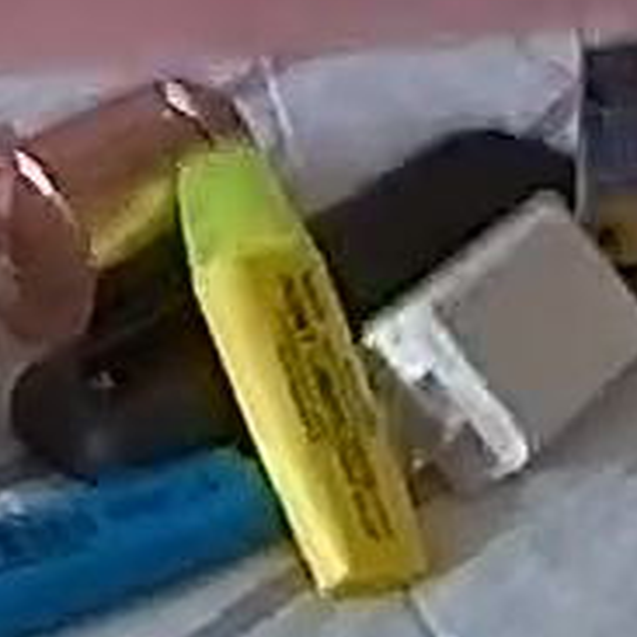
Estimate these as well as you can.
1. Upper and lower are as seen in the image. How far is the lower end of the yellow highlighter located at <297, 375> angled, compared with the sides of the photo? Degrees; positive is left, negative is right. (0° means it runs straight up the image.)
-22
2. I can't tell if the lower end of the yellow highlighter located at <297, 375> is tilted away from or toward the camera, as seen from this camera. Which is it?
Toward the camera
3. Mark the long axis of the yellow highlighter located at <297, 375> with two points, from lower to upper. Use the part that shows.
<388, 596> and <206, 151>
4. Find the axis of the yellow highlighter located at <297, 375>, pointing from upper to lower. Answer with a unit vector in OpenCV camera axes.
[0.35, 0.83, -0.43]
